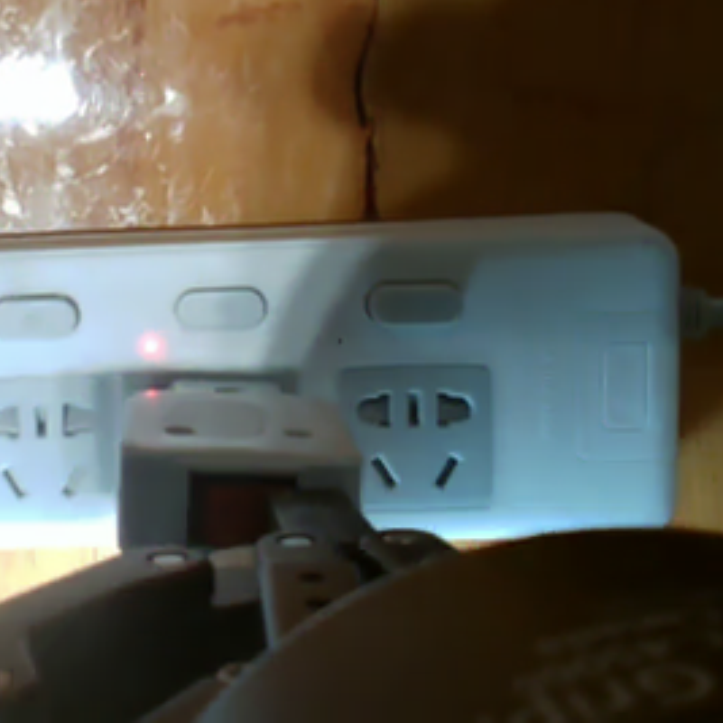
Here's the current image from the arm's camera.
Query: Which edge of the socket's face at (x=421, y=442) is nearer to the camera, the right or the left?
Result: the left edge
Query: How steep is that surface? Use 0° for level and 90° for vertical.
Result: 1 deg
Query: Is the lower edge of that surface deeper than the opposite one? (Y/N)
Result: Y
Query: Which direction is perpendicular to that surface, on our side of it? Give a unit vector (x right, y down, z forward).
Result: [0.16, 0.20, -0.97]
